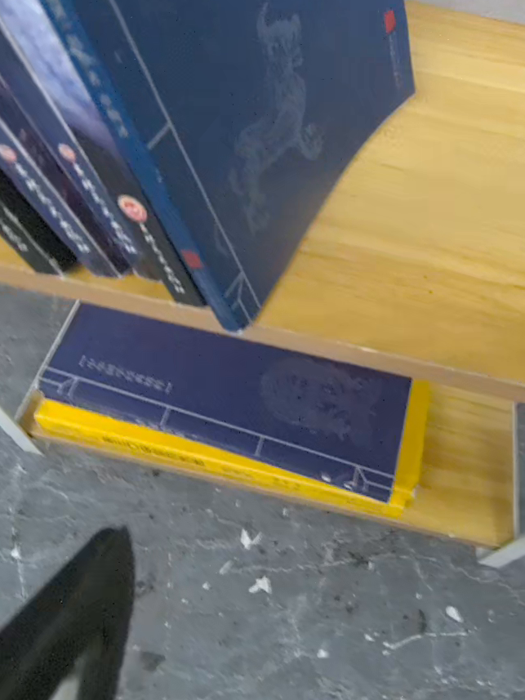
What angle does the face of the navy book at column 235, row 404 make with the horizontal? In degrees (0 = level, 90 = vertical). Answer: 8 degrees
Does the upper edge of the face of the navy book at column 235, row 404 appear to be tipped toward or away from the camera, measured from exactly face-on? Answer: away
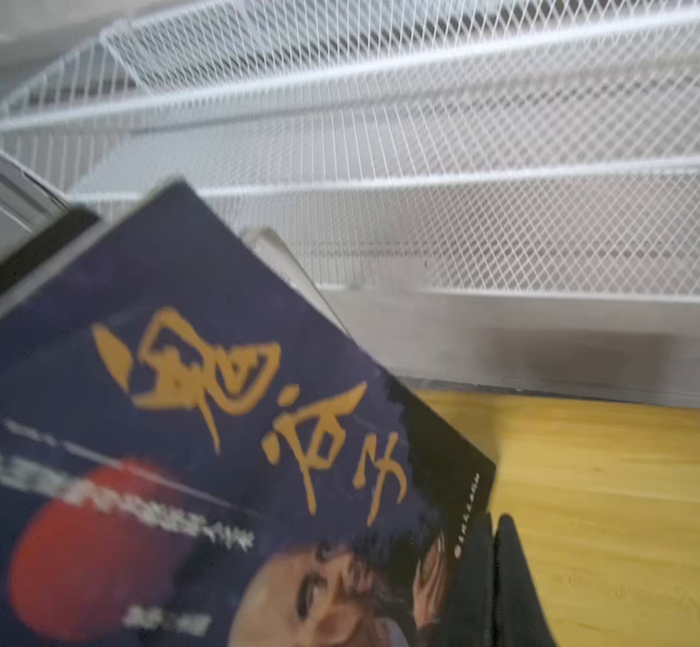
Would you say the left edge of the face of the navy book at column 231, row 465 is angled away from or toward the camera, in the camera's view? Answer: toward
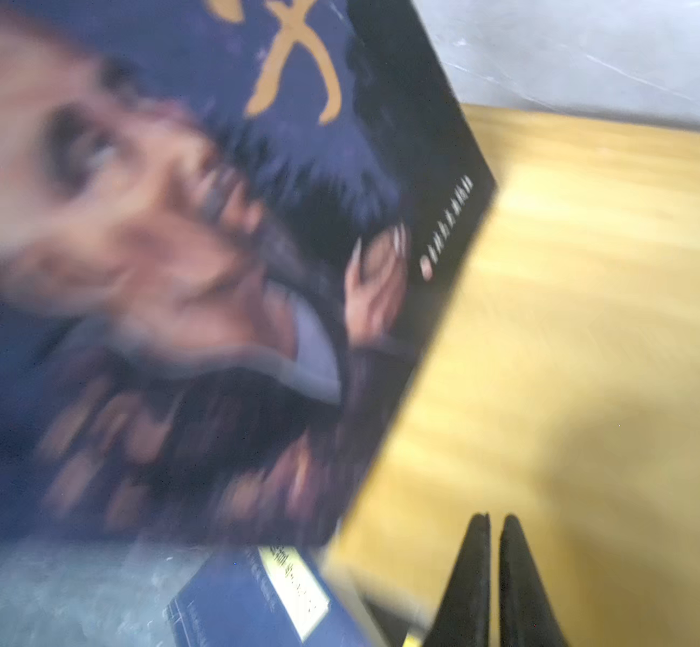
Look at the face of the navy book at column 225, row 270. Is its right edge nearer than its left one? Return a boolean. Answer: false
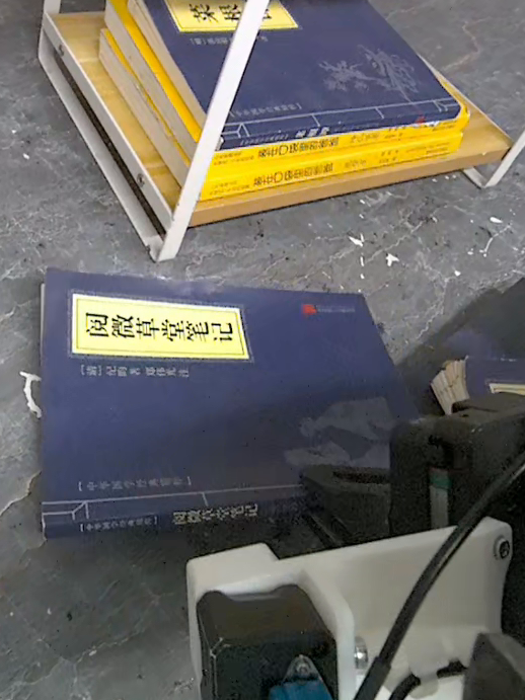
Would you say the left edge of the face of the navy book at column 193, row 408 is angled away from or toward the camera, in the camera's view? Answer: toward
